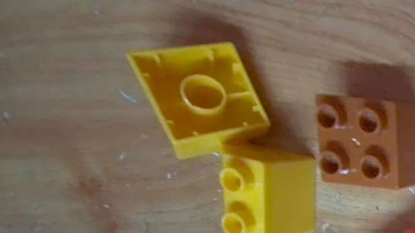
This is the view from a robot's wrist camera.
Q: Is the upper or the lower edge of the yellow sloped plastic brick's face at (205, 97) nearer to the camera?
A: lower
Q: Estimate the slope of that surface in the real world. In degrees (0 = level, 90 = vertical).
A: 46 degrees
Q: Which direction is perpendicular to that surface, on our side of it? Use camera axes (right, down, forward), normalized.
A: (-0.03, -0.29, -0.96)
